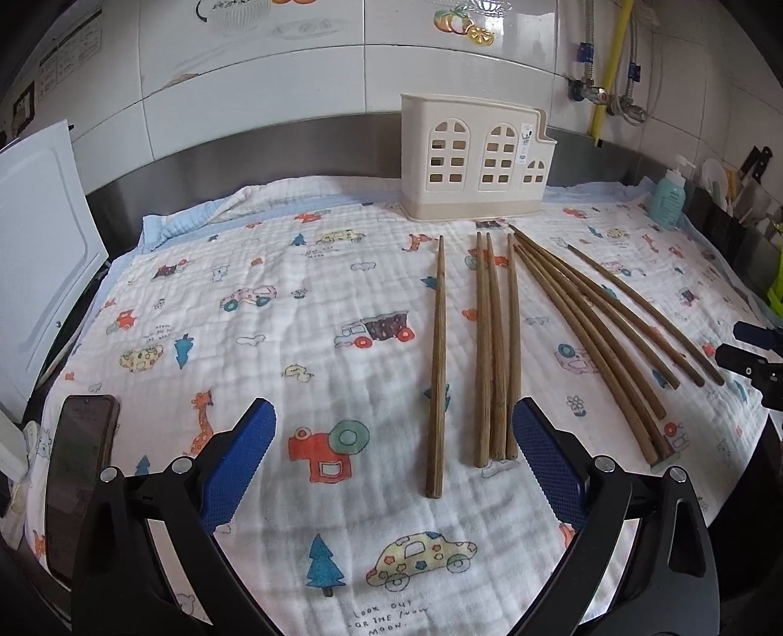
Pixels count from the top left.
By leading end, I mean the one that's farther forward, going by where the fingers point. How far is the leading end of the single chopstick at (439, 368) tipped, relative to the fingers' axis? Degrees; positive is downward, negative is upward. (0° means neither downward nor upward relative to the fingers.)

-29

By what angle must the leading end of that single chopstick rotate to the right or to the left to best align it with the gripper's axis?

Turn it to the left by 8 degrees

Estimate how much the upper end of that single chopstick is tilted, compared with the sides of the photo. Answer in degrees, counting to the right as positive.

2

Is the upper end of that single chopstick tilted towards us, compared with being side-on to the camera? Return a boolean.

False

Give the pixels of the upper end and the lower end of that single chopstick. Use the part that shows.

(439, 236) and (432, 498)

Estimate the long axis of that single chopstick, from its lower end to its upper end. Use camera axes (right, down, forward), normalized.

x=0.12, y=-0.69, z=0.71

